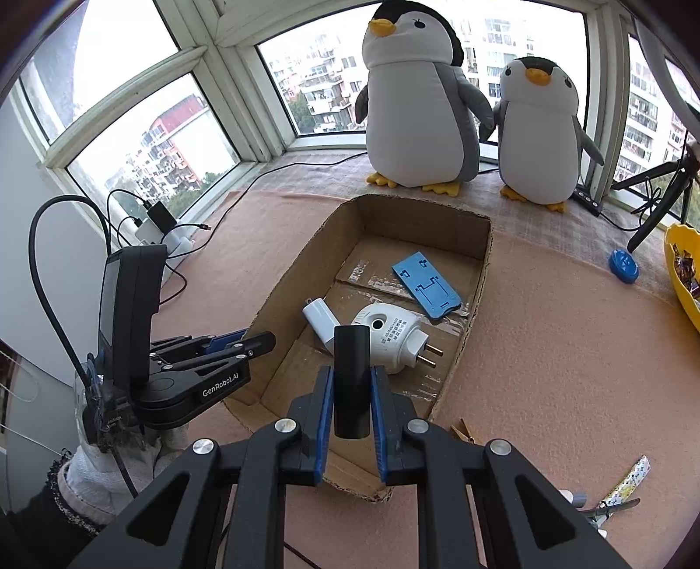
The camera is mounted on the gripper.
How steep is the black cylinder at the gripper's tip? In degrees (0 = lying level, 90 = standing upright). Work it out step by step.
Ends: lower (354,438); upper (350,325)
Axis, upper to lower (right, down, forward): (0.03, 0.98, -0.20)
Up: (-0.27, -0.59, -0.76)
Result: 25°

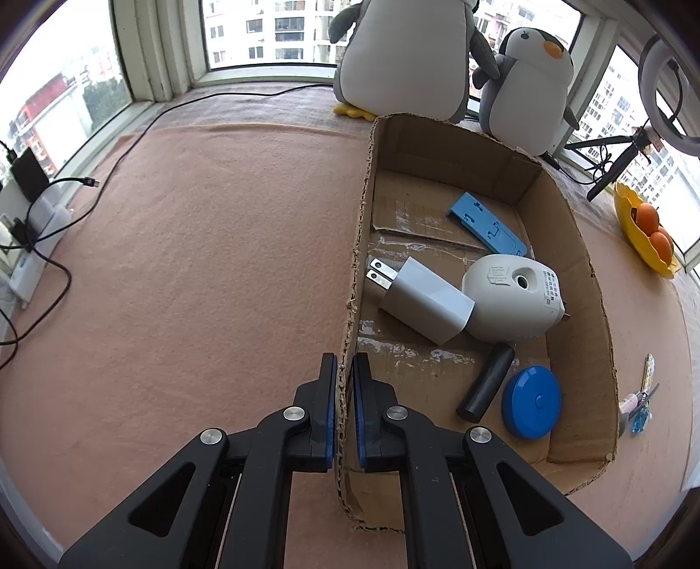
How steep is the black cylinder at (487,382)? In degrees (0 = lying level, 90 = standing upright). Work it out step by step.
Ends: upper (507,344); lower (465,420)
Axis, lower to upper (right, down, forward): (0.65, -0.65, 0.40)
Up: (0.10, -0.47, -0.87)
Result: 2°

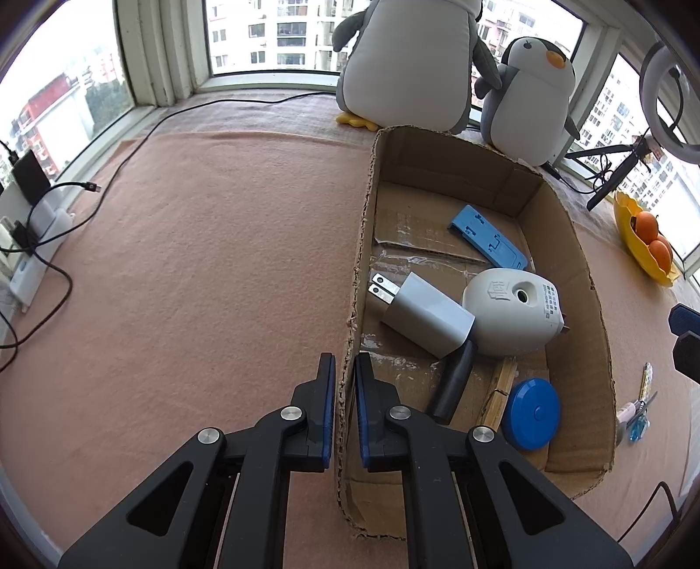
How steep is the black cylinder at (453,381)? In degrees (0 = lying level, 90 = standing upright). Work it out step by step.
Ends: upper (469,339); lower (434,421)
Axis, lower to upper (right, down, forward): (0.49, -0.77, 0.41)
Up: (0.11, -0.49, -0.86)
Result: 5°

